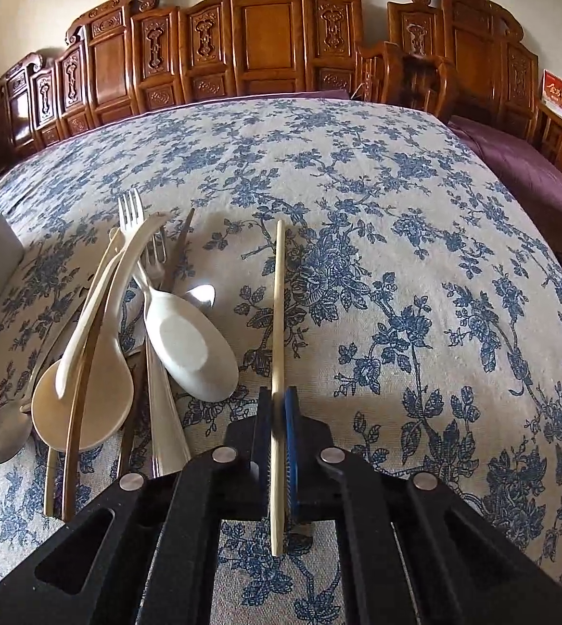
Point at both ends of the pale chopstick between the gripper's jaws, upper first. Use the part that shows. (279, 219) and (277, 556)
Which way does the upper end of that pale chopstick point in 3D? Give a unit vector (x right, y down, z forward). [0.00, -0.80, 0.60]
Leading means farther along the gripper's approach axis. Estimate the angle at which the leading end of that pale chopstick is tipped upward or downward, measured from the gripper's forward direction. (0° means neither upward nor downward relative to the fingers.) 40° up
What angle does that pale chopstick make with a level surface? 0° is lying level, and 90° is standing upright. 1°
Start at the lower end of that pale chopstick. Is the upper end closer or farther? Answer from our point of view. farther
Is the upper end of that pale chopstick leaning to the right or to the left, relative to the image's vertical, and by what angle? 0°
